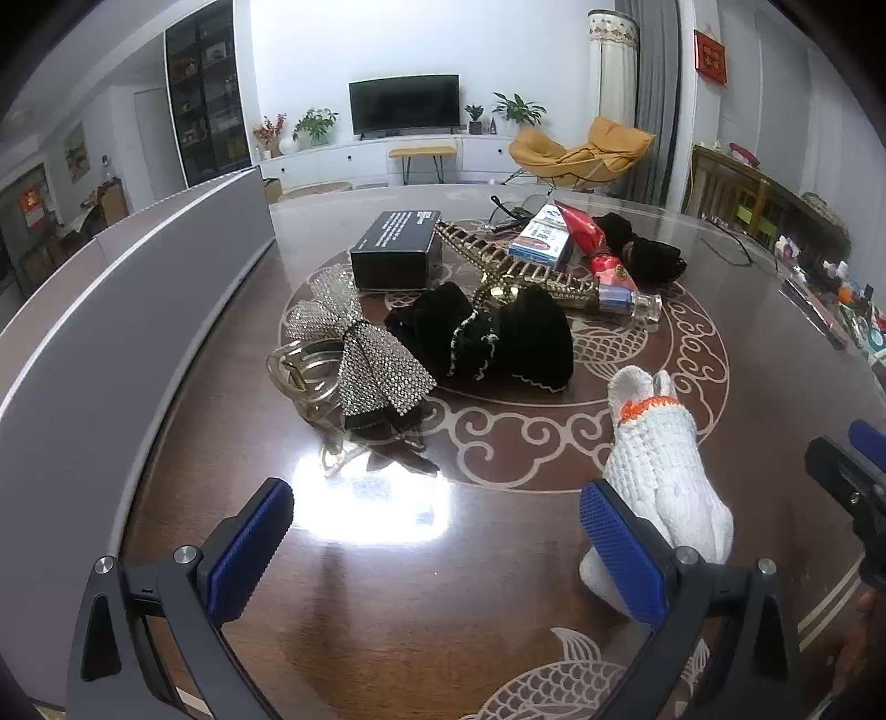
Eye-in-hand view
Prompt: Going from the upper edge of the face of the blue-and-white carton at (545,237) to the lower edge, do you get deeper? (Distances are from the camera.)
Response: no

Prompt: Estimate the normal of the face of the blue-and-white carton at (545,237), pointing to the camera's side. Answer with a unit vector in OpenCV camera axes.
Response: [-0.01, -0.71, -0.70]

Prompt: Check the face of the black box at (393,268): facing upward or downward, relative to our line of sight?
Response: down

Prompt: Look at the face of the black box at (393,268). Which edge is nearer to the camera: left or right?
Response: right

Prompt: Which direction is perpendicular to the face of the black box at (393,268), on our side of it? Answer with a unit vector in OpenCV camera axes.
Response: [-0.09, 0.65, -0.76]

